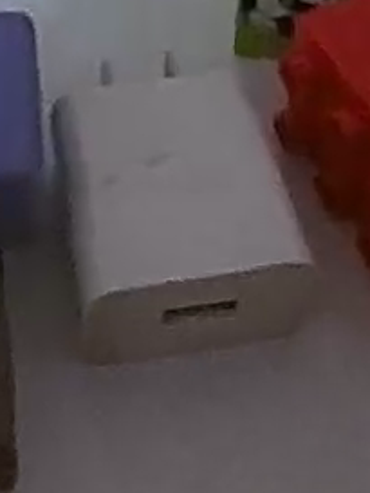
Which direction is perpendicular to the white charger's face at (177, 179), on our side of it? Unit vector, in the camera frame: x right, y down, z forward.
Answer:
[0.02, -0.60, -0.80]
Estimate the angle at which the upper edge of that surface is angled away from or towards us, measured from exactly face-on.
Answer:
Away from us by 40 deg.
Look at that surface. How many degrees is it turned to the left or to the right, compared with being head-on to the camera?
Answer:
To the right by 1 deg.
